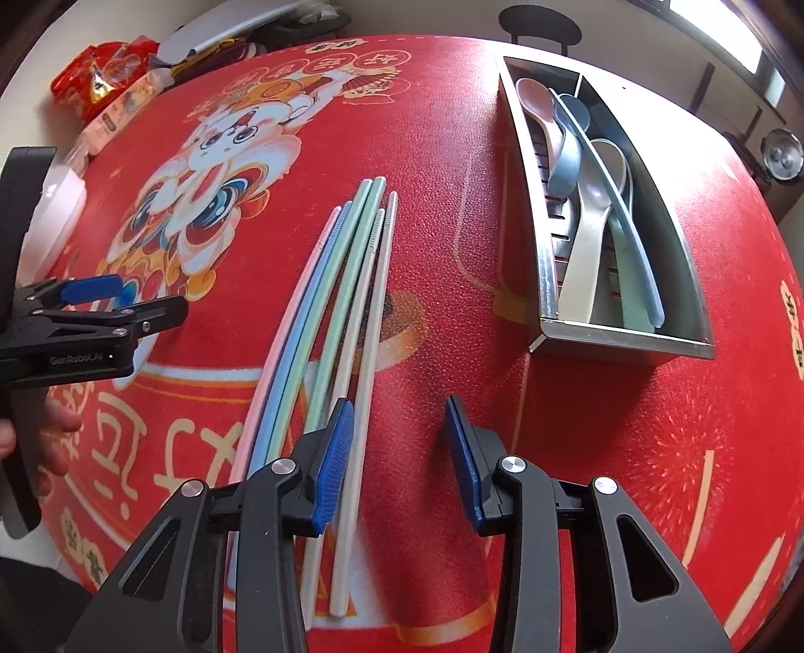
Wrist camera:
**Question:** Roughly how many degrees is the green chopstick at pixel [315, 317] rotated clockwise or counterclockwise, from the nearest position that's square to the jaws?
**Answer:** Clockwise by 18°.

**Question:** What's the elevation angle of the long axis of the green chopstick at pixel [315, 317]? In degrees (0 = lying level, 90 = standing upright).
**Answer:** 1°.

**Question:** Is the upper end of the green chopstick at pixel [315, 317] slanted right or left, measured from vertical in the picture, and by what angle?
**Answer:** Right by 20°.

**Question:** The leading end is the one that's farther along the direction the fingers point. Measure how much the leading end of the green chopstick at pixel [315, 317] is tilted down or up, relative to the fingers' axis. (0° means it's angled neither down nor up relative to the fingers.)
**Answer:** Up by 57°.

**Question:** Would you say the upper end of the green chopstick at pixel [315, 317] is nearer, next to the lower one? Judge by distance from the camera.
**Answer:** No.

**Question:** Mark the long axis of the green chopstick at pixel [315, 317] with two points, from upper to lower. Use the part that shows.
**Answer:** [376, 174] and [269, 464]

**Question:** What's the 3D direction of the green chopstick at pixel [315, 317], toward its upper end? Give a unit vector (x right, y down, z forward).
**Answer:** (0.26, -0.91, 0.32)

